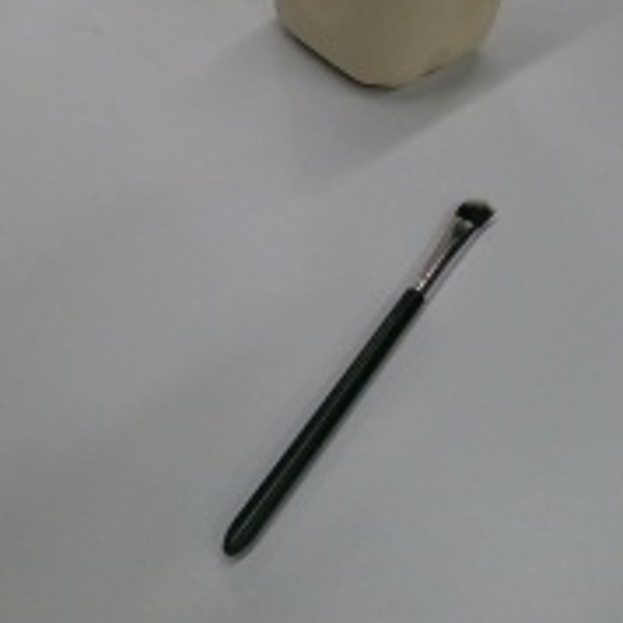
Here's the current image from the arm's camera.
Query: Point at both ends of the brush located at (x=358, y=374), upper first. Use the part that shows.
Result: (x=483, y=201) and (x=226, y=555)
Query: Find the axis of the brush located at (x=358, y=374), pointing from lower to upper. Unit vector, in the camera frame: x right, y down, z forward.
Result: x=0.54, y=-0.65, z=0.53
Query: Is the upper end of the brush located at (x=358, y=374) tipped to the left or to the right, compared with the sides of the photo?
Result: right
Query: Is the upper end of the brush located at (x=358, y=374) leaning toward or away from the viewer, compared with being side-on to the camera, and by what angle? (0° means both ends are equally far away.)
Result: away by 33 deg
